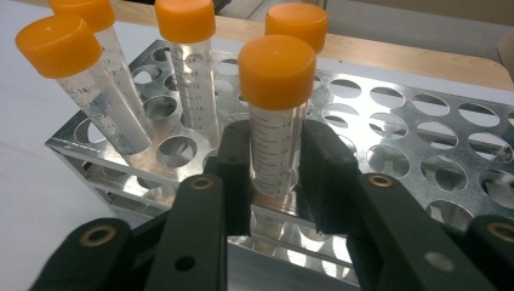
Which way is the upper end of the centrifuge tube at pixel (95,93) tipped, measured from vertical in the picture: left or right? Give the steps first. Ends: upper (36,21); lower (142,150)
Result: left
